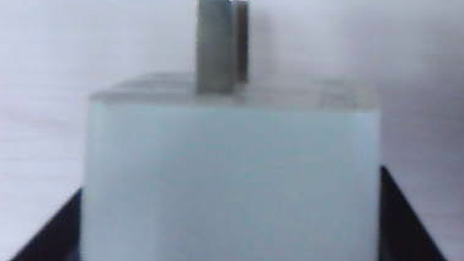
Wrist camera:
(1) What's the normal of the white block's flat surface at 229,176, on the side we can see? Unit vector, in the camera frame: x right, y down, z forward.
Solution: x=-0.13, y=0.20, z=-0.97
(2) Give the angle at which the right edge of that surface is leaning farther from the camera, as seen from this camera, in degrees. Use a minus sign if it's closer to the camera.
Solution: -8
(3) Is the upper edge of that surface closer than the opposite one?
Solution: Yes.
